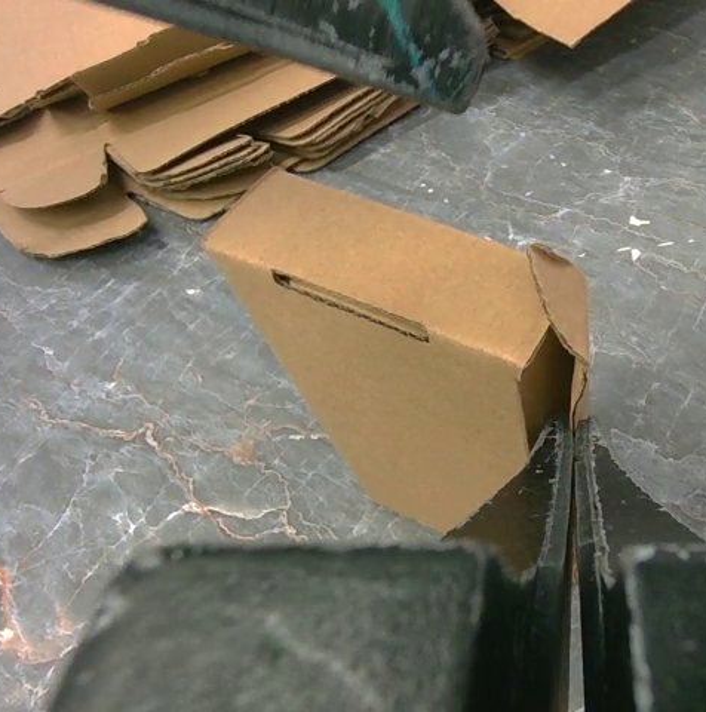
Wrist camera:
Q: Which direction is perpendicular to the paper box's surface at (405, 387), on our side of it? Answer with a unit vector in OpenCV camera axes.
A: x=-0.58, y=0.72, z=-0.37
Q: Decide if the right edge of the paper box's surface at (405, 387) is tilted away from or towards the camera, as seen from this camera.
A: towards the camera
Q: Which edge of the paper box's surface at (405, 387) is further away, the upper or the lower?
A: the lower edge
